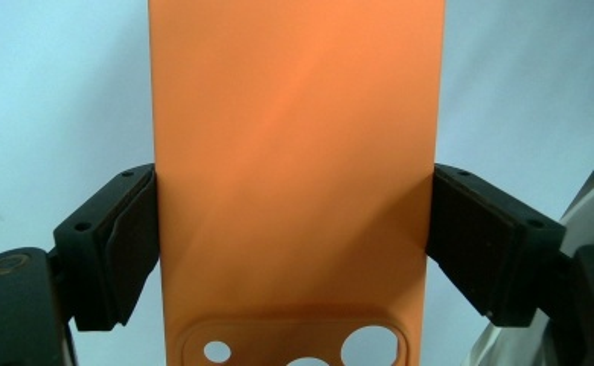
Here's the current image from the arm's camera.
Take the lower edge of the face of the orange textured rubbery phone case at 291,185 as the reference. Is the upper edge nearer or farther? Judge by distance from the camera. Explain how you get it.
Normal (right, down, forward): (0.11, 0.13, -0.98)
Result: Nearer
